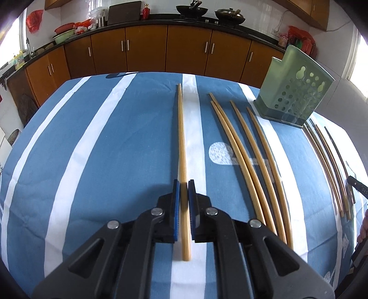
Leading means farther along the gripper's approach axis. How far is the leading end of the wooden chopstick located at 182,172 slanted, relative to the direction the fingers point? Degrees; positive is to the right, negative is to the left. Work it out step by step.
Ends: upper 179,83; lower 187,260
Axis, lower to upper (right, down, forward): [-0.04, -0.78, 0.63]
Fingers: [-0.01, -0.26, 0.97]
Result: -3
